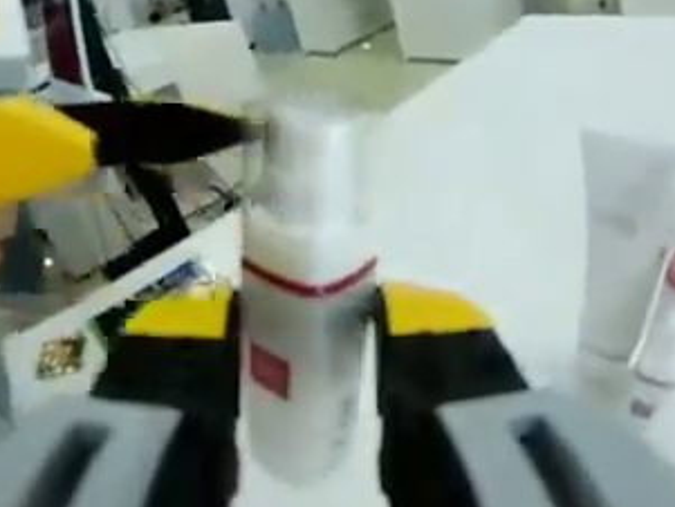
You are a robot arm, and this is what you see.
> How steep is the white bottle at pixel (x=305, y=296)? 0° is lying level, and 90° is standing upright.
66°
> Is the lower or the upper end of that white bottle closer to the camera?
upper
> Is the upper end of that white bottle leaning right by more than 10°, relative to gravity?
yep
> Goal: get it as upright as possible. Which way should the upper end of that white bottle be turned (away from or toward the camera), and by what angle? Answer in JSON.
{"turn": "toward", "degrees": 7}
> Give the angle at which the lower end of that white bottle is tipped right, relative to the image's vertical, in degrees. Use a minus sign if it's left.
-4
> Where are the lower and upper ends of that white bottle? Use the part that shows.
(x=291, y=483) and (x=317, y=104)
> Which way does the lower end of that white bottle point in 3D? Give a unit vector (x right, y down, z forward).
(-0.07, 0.90, 0.42)
